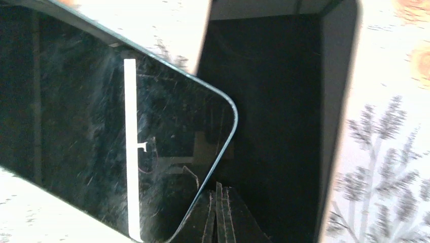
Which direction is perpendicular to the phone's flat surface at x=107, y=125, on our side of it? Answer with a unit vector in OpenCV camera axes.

[0.06, 0.01, -1.00]

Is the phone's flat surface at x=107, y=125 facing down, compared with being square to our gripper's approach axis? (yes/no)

No

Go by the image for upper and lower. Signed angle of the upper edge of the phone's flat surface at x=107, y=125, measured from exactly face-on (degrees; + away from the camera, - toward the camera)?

-2

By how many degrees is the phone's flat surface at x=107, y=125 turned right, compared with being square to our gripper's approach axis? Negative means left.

6

